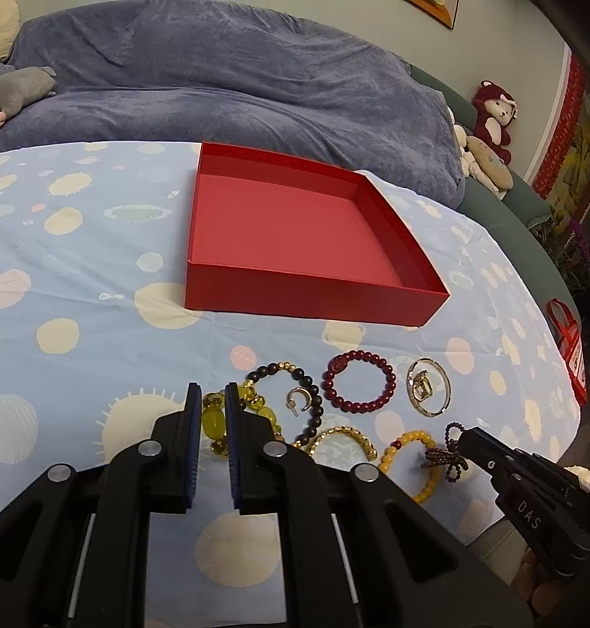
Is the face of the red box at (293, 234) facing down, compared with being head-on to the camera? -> No.
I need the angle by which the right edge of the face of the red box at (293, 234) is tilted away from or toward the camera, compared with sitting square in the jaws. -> 6 degrees away.
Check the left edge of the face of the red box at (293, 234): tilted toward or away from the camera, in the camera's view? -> Toward.
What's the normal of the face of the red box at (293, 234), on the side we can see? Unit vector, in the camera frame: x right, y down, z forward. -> (0.33, -0.60, -0.73)
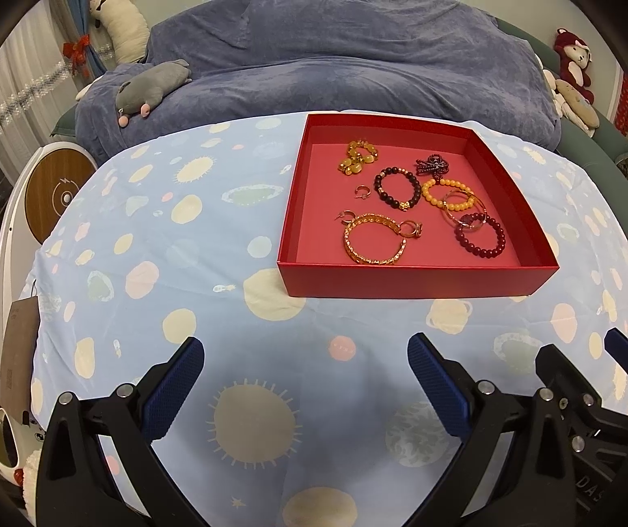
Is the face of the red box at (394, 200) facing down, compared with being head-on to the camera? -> No.
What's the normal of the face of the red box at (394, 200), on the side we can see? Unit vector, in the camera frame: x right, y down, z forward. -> (-0.07, -0.55, -0.83)
